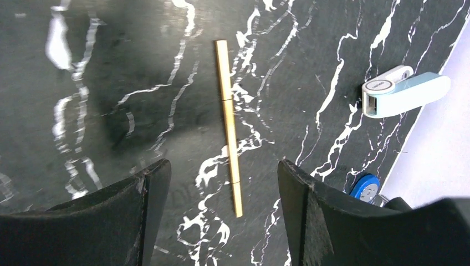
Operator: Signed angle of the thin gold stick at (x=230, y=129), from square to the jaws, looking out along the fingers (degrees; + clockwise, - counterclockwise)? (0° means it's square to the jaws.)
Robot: -6
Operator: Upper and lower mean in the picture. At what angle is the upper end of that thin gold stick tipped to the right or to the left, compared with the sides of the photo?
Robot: 6° to the left
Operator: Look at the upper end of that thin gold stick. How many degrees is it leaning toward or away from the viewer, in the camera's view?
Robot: 28° toward the viewer
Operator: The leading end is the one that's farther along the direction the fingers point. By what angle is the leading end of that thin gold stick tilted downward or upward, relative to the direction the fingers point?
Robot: 66° upward
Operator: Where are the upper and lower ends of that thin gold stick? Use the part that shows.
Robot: (x=220, y=40) and (x=239, y=217)
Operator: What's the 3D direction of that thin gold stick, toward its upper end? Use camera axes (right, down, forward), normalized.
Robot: x=-0.09, y=-0.90, z=-0.42
